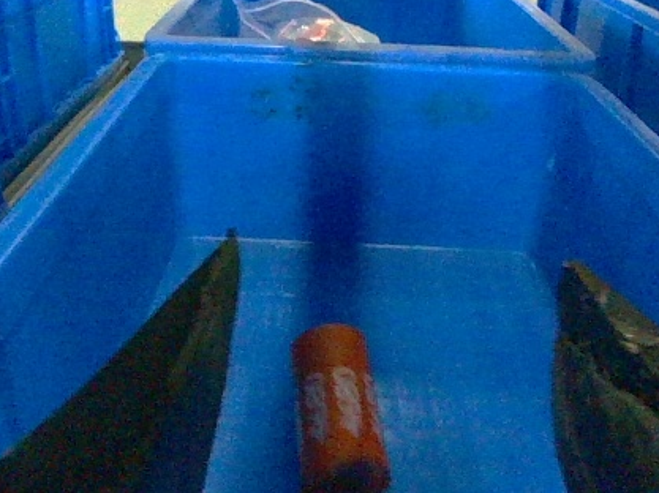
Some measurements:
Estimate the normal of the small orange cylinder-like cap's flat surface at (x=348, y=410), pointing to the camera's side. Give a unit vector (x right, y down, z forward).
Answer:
(-0.11, -0.72, -0.68)
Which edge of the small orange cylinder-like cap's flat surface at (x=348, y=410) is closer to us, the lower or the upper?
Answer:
The lower edge.
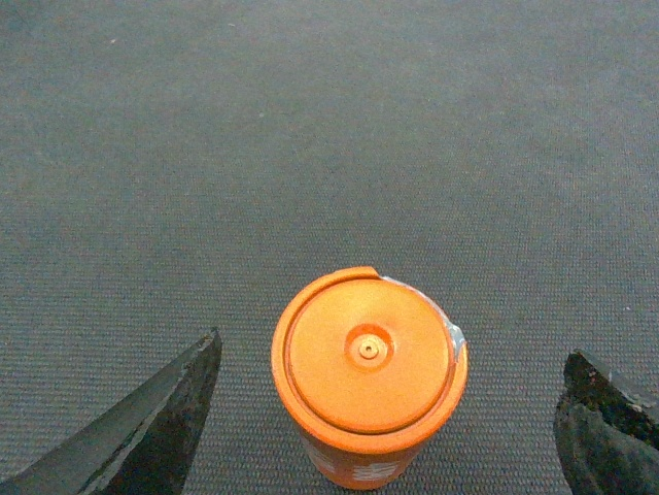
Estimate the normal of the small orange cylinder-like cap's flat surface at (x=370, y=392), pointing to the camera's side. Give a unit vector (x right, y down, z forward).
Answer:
(-0.01, -0.58, -0.82)
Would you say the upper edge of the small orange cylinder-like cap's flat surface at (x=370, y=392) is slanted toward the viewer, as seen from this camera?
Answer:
No.
